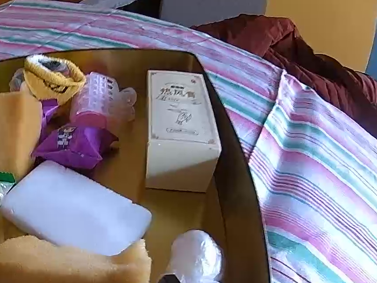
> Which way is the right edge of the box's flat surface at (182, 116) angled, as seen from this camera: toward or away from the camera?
away
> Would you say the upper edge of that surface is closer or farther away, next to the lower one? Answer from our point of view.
farther away
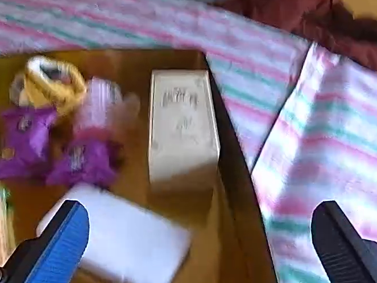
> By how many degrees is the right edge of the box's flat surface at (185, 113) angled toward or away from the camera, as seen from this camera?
away by 5 degrees
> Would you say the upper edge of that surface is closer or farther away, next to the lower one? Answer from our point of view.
farther away
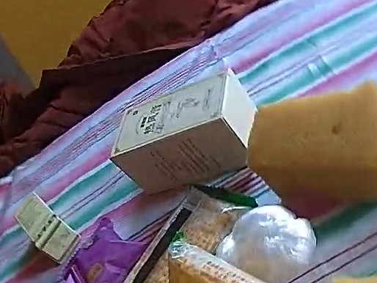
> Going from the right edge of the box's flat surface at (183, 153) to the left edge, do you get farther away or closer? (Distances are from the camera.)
farther away
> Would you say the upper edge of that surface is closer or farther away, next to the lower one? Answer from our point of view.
closer
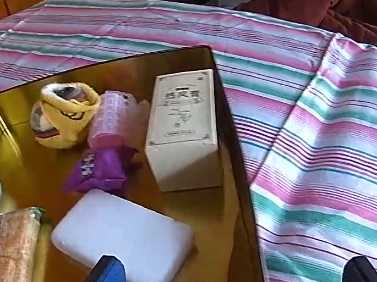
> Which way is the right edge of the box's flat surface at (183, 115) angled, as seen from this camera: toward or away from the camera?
toward
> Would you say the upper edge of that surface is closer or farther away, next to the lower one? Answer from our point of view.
farther away
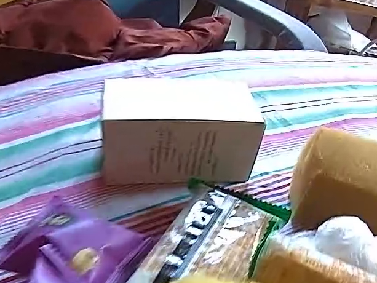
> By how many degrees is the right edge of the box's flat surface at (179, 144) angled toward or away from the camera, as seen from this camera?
away by 8 degrees
